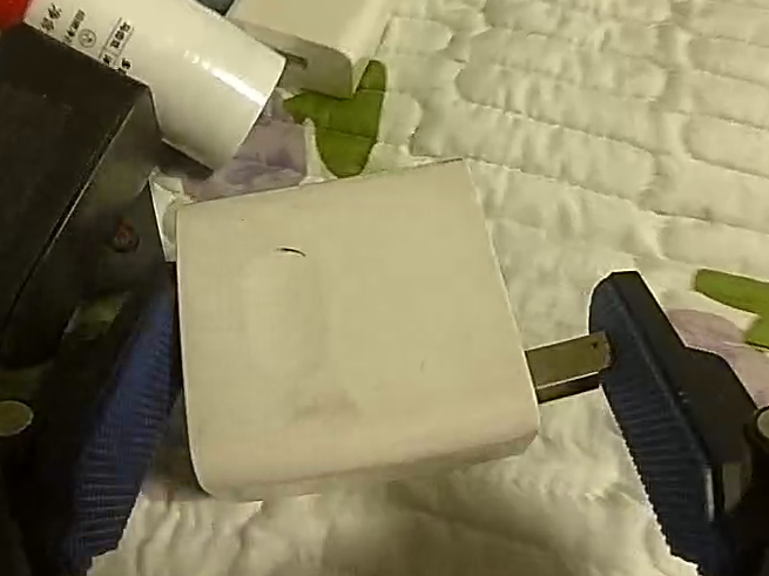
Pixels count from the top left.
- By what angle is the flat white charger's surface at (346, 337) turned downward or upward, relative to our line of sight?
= Upward by 17°.
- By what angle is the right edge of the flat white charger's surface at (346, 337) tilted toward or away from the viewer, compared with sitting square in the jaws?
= Toward the viewer by 1°.
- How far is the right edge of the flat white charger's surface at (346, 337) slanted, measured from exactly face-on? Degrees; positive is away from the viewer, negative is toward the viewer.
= -4
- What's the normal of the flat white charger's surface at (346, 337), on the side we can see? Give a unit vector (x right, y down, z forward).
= x=-0.03, y=-0.35, z=-0.94
